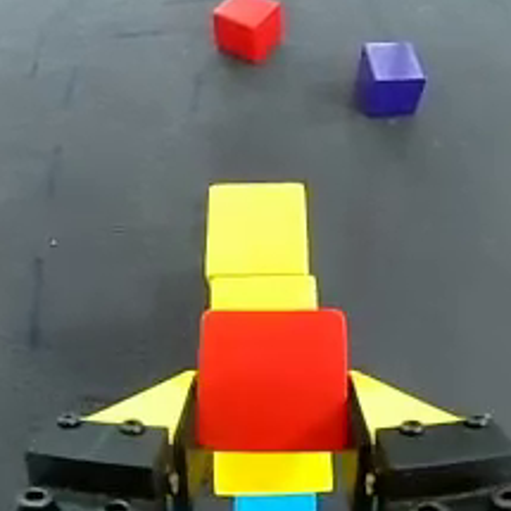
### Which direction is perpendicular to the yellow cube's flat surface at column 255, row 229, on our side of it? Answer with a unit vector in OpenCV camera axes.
[-0.04, -0.36, -0.93]

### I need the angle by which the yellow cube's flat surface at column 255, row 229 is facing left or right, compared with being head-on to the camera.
left by 2 deg

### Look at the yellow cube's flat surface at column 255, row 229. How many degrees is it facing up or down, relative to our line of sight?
up by 24 deg

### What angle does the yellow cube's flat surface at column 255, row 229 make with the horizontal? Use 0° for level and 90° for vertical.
1 deg

